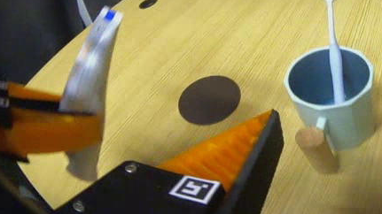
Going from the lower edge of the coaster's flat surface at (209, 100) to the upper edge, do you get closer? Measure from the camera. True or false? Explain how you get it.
Normal (right, down, forward): (-0.46, -0.55, -0.70)
Result: False.
